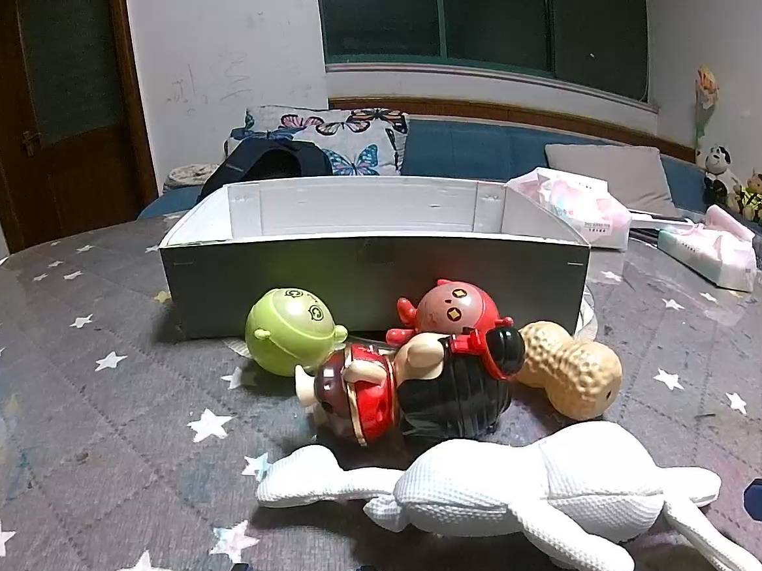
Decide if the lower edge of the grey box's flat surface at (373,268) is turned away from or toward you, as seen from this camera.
Away from me.
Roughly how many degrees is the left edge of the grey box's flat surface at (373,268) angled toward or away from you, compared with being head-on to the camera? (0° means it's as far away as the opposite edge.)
Toward me by 4°.
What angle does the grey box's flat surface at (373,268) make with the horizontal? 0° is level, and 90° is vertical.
88°.
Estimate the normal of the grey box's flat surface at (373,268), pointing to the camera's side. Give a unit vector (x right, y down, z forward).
[0.07, 0.43, -0.90]
